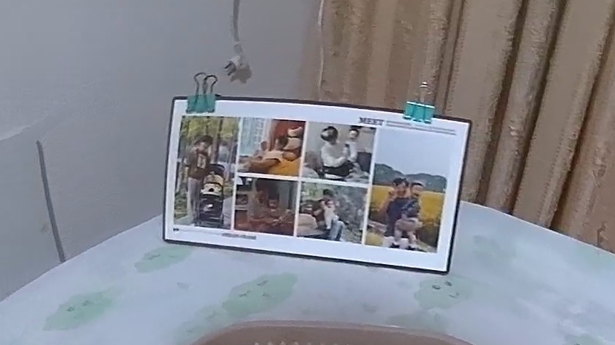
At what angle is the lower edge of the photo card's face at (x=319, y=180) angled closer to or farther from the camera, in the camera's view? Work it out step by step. Normal (right, down, forward): x=-0.23, y=0.03, z=-0.97
Result: 3 degrees farther
